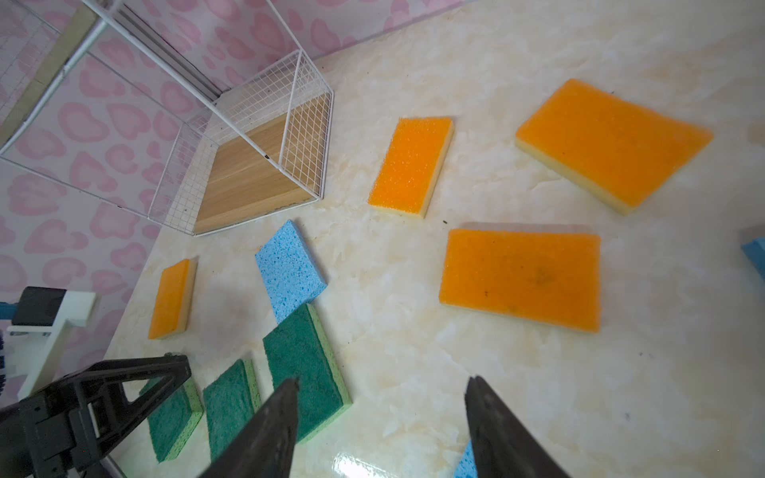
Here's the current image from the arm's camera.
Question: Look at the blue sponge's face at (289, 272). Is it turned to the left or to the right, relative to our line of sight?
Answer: Left.

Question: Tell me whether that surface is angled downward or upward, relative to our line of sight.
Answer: Up.

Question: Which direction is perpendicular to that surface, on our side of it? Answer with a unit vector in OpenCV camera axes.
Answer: [-0.45, -0.35, -0.82]

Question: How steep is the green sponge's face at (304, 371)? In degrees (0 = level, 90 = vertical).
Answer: 1°.

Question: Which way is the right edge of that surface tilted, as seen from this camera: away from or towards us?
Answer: Towards.

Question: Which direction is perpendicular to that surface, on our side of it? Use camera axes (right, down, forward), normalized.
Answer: [-0.45, -0.37, -0.81]

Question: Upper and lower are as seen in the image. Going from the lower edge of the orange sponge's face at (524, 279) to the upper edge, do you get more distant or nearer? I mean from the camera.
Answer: More distant.

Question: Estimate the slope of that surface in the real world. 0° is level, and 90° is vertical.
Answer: 1°.

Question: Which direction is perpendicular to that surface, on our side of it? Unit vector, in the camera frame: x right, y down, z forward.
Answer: [-0.46, -0.33, -0.82]

